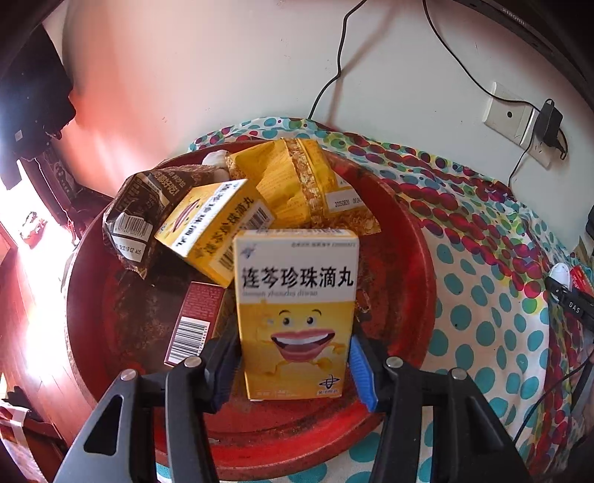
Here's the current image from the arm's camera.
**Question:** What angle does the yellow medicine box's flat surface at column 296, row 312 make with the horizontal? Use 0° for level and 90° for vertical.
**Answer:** 46 degrees.

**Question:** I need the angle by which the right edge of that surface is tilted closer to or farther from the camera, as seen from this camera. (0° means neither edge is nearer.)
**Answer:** Farther by 3 degrees.

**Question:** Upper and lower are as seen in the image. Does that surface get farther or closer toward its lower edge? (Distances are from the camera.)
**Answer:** Farther.

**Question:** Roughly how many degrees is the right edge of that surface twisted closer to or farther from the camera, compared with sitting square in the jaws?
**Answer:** Farther by 2 degrees.

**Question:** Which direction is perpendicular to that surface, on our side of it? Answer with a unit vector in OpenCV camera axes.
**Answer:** (0.06, 0.10, -0.99)

